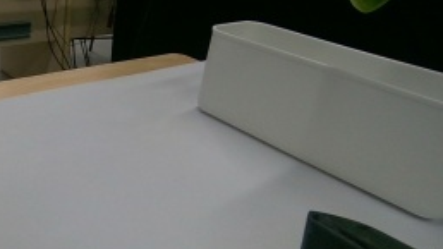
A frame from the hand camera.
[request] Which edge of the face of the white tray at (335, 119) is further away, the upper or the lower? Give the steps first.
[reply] Normal (right, down, forward): [-0.55, 0.23, -0.81]
Result: Lower.
